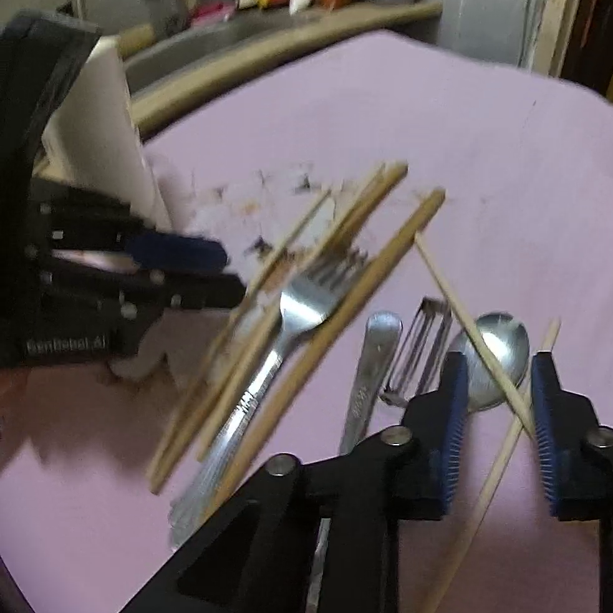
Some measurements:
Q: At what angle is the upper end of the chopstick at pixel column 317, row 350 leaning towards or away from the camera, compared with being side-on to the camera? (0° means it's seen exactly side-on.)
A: 20° away
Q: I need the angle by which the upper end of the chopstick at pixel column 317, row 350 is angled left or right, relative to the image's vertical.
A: 36° right
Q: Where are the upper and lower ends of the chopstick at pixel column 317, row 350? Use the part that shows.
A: column 444, row 191 and column 208, row 515
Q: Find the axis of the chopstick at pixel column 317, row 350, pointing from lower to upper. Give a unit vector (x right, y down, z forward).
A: [0.62, -0.72, 0.33]
